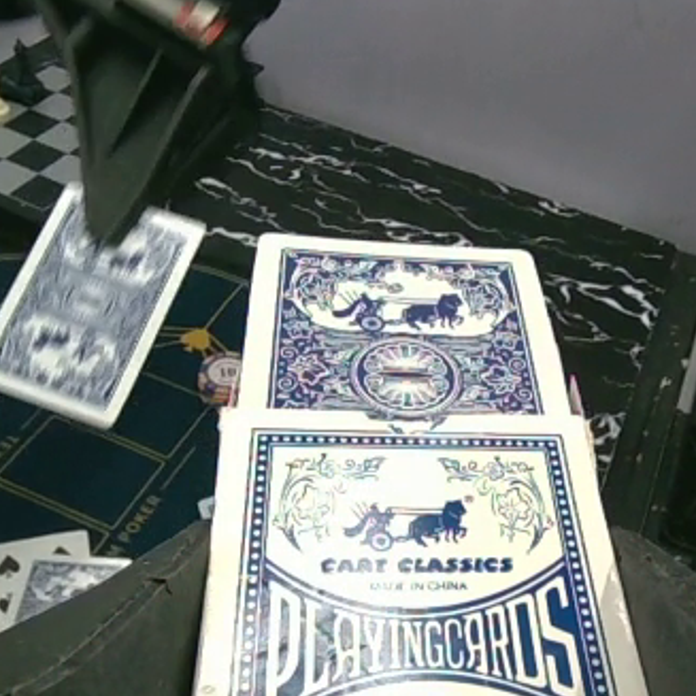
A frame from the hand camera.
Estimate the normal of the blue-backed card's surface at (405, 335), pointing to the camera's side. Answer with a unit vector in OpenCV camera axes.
[0.01, -0.76, -0.65]
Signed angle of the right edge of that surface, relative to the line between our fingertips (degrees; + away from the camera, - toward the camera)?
4
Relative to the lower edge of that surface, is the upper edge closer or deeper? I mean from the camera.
Deeper.
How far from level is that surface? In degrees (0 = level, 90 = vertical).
6 degrees.
